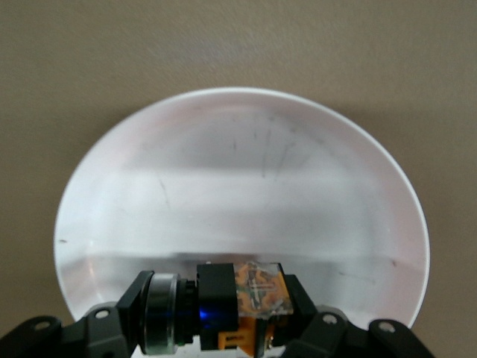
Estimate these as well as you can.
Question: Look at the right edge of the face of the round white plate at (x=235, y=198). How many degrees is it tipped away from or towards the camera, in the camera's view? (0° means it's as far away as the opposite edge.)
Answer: 4 degrees towards

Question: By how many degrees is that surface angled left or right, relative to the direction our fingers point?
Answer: 3 degrees left

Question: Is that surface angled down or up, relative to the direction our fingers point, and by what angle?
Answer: 12 degrees down

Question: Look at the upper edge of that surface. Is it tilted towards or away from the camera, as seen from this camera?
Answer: towards

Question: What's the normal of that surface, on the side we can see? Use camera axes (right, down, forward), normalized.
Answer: x=-0.05, y=0.31, z=-0.95

